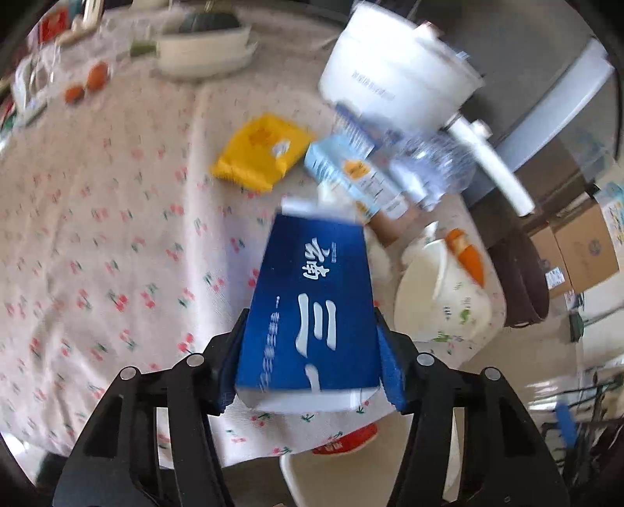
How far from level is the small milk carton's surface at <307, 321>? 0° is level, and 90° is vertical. 20°.
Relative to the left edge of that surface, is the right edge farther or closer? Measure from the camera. Farther.
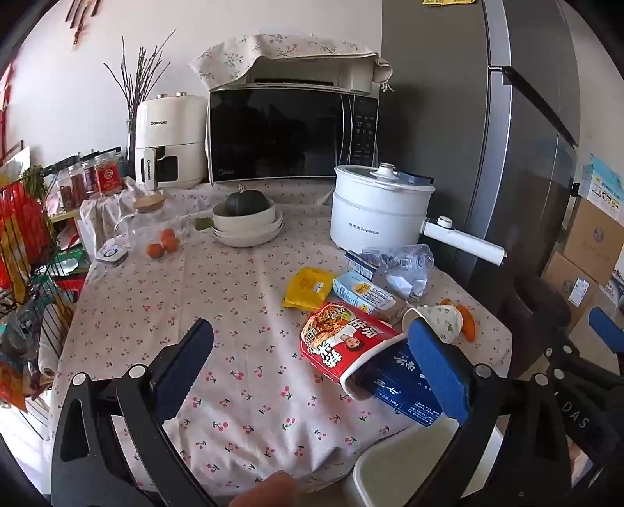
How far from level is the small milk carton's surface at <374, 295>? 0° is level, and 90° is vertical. 5°.
